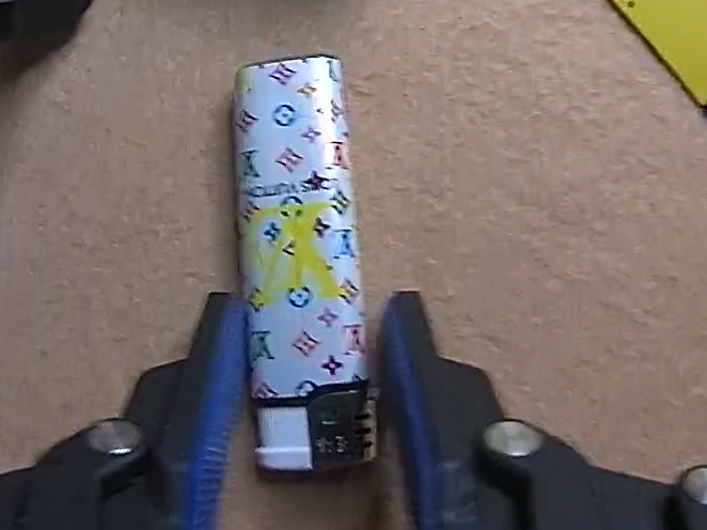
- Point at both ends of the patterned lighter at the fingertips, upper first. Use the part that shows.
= (x=283, y=58) and (x=322, y=469)
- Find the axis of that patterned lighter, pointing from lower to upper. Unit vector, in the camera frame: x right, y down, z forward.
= (-0.10, -0.99, 0.05)
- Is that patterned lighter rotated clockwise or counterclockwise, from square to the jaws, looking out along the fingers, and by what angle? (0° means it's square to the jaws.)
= CCW by 6°
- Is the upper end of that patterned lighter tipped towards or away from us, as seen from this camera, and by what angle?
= away by 4°
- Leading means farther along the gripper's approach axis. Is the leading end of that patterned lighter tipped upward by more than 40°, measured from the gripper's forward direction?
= yes
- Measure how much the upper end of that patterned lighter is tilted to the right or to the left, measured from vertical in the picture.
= left by 5°
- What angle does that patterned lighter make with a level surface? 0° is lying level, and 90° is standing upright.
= 1°
